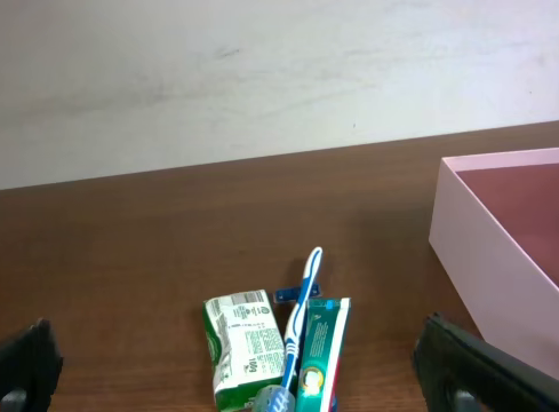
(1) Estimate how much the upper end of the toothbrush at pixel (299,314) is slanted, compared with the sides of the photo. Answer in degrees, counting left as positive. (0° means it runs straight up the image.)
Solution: -14
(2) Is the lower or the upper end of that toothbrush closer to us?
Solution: lower
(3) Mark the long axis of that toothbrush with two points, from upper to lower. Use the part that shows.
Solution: (316,246) and (281,387)
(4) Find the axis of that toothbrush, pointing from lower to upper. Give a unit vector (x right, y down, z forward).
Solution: x=0.22, y=-0.49, z=0.85
